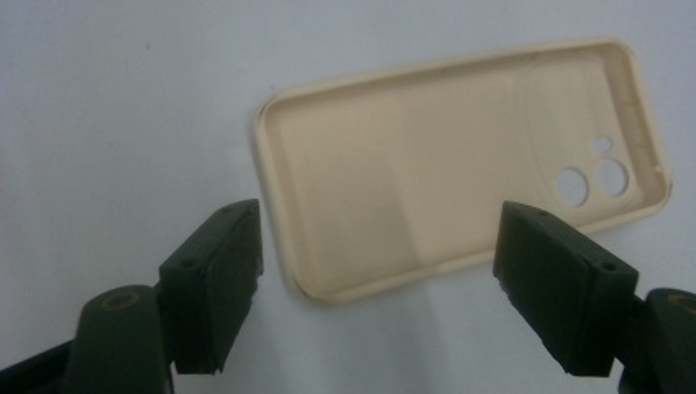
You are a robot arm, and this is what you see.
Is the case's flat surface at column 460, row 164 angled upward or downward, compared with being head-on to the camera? up
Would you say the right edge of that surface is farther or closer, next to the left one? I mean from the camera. farther
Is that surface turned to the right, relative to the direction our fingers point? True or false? true
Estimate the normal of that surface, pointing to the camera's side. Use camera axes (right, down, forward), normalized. x=0.15, y=-0.08, z=-0.98
